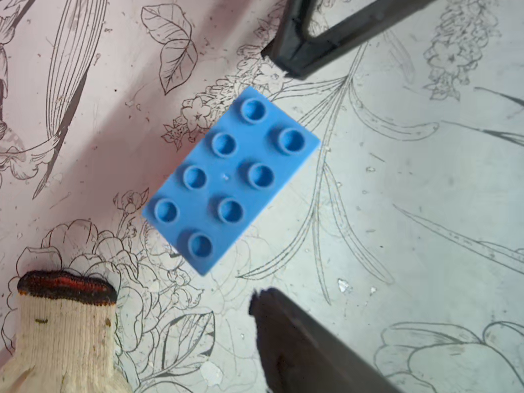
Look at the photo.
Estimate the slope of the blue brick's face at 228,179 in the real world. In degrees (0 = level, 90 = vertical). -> 1 degree.
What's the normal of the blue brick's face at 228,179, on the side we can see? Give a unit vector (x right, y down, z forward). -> (0.19, -0.02, -0.98)
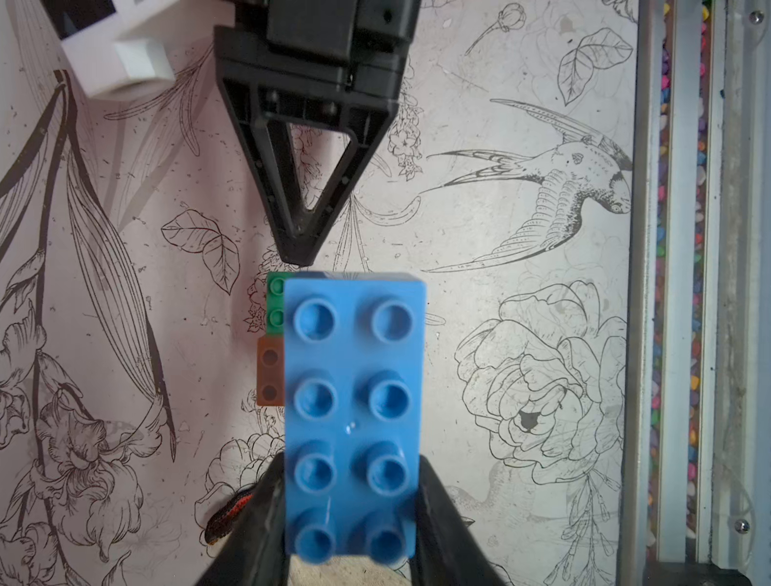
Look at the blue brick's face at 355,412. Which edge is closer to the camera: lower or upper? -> Upper.
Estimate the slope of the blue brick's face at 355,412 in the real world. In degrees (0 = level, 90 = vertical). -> 6 degrees.
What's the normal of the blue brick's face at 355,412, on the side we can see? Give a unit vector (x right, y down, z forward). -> (0.09, 0.11, -0.99)
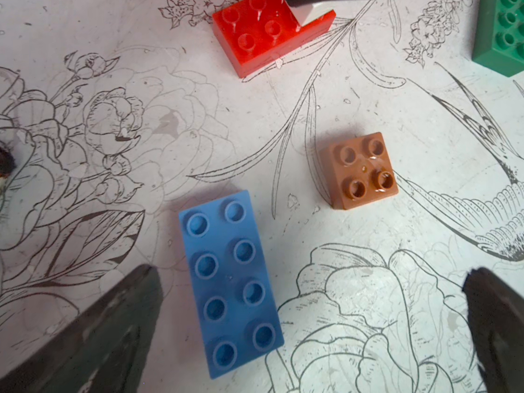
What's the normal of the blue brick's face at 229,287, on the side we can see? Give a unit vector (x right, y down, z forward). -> (0.05, -0.05, -1.00)
